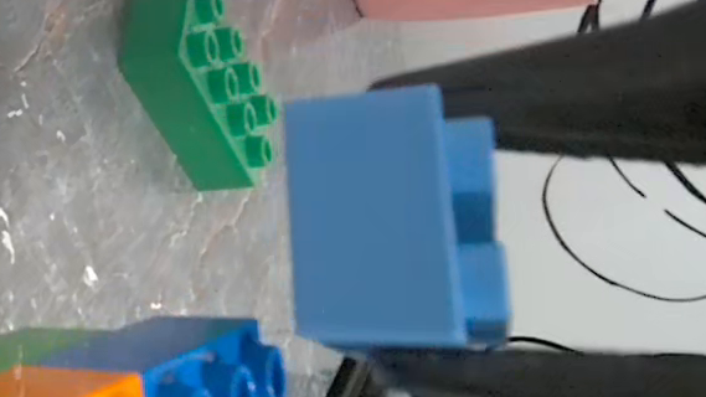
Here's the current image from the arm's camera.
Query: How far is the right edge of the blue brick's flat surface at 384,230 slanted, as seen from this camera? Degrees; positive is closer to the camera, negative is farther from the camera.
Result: 6
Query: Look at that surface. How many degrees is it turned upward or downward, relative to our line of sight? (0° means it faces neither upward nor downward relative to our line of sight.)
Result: 9 deg upward
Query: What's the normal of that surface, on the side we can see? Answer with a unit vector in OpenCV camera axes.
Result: x=-0.13, y=-0.18, z=-0.98
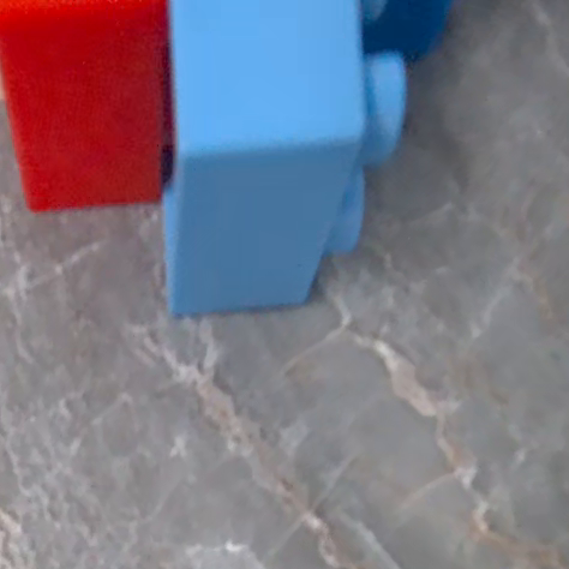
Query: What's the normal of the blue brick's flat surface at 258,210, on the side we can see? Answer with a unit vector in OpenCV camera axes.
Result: x=0.08, y=0.87, z=-0.48
